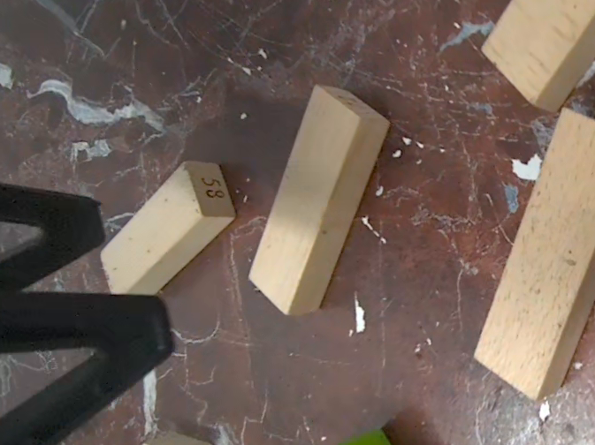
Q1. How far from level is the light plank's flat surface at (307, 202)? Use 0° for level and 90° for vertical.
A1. 1 deg

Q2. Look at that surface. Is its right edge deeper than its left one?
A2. no

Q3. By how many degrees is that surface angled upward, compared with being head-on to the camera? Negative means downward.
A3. 0

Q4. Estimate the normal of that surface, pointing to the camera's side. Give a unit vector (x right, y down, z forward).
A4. (-0.78, 0.02, -0.63)

